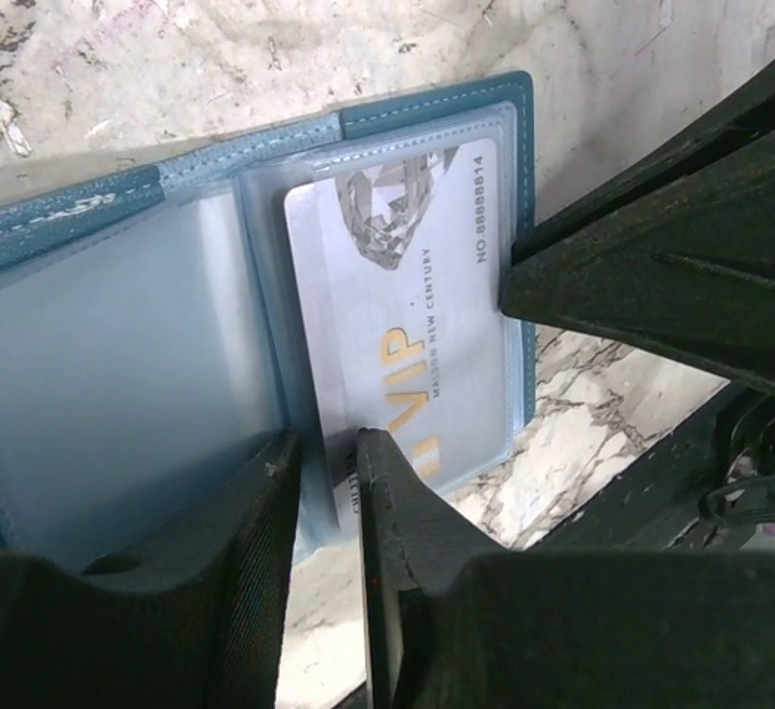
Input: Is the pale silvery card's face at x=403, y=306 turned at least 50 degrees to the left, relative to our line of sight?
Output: No.
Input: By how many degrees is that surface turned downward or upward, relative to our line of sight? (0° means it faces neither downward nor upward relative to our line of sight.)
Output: Down by 18 degrees.
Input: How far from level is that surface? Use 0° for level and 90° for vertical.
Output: 2 degrees.
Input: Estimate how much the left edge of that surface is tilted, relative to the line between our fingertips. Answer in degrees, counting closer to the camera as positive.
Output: 32
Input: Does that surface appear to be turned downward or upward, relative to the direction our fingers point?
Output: Up.
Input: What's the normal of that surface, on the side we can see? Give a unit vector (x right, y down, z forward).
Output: [0.58, 0.30, -0.76]
